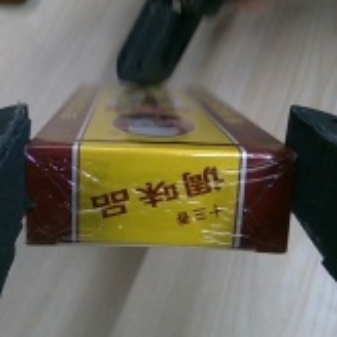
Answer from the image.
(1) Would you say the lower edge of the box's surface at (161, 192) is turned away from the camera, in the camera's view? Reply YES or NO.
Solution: YES
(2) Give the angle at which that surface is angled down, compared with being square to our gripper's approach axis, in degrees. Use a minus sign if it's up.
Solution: -6
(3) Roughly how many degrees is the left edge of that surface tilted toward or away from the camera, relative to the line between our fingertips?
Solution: 1° away from the camera
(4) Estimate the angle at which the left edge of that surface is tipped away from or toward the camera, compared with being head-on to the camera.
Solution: 4° toward the camera
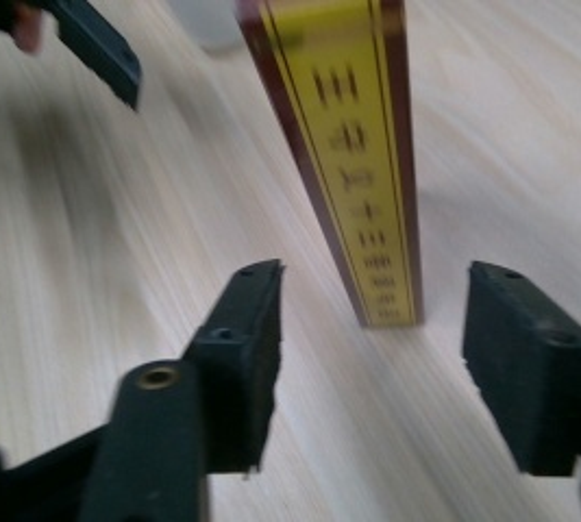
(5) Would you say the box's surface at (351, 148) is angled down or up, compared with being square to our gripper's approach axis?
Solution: down
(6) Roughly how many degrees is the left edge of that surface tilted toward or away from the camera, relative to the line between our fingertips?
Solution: 0°
